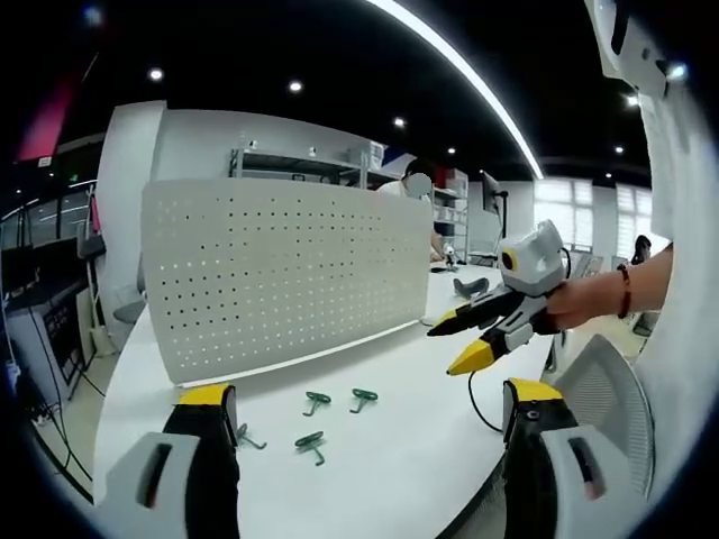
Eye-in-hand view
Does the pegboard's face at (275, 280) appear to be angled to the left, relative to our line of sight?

No

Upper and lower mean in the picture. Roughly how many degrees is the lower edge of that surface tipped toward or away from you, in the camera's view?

11° away from me

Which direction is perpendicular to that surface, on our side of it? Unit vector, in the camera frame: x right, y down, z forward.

[0.61, 0.15, -0.77]

